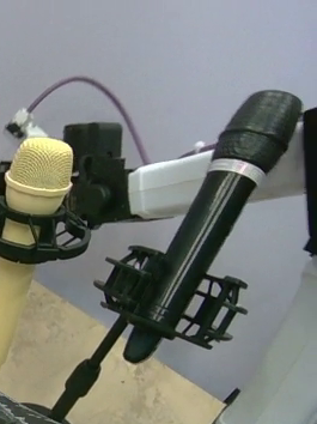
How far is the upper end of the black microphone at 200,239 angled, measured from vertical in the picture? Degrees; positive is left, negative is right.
-29
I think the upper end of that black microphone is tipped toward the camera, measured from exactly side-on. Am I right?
no
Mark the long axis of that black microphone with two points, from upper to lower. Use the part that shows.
282,91 and 133,363
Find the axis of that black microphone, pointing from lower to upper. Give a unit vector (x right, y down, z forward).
x=0.38, y=-0.88, z=0.28
